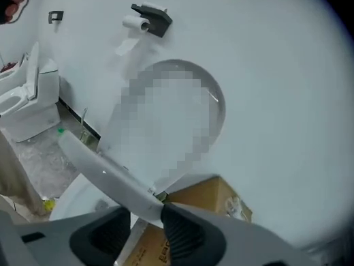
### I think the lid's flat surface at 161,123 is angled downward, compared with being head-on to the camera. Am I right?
Yes.

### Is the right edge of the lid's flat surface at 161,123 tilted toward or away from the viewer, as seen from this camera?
Toward the viewer.

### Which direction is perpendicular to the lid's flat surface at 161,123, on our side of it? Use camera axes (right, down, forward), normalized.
[-0.09, 0.33, -0.94]

